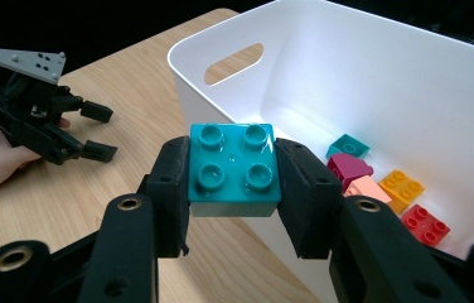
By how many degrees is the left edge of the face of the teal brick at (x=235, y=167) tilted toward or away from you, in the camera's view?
4° toward me
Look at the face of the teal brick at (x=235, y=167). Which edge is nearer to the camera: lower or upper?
the lower edge
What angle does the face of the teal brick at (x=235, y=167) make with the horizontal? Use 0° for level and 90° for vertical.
11°
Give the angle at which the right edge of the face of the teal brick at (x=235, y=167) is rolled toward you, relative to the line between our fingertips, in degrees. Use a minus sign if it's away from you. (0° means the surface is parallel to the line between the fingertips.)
2
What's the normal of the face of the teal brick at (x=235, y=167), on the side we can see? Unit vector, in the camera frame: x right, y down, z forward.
(0.07, -0.50, -0.86)
